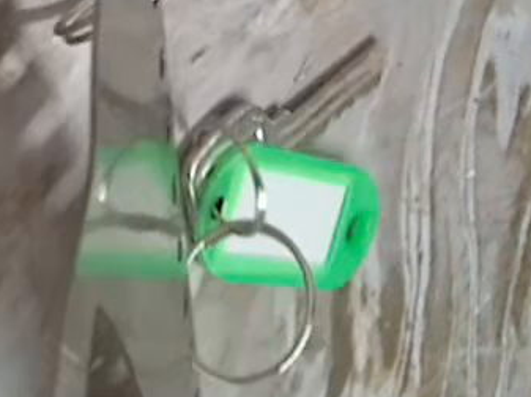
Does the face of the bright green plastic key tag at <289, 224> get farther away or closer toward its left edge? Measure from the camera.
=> closer
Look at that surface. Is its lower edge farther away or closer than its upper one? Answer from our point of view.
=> farther away
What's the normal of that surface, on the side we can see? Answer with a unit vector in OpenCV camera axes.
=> x=0.64, y=0.41, z=-0.65
